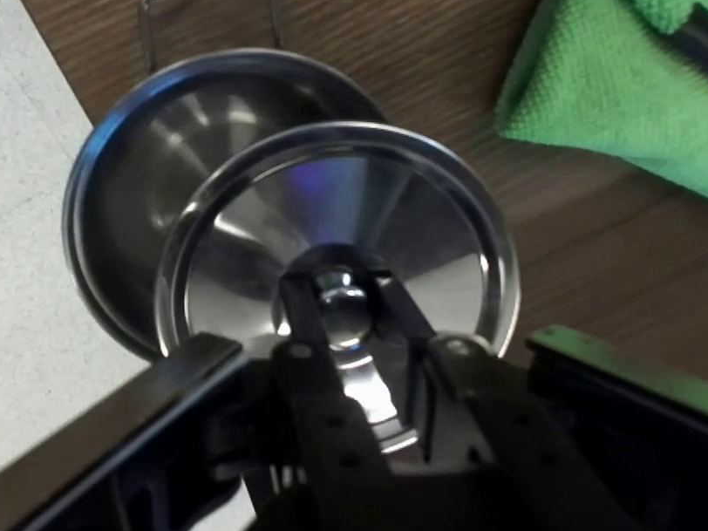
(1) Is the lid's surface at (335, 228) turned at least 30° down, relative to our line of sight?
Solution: No
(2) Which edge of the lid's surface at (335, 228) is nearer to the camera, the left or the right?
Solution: Left
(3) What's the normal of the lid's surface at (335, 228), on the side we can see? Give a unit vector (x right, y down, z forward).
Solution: (0.27, 0.32, -0.91)
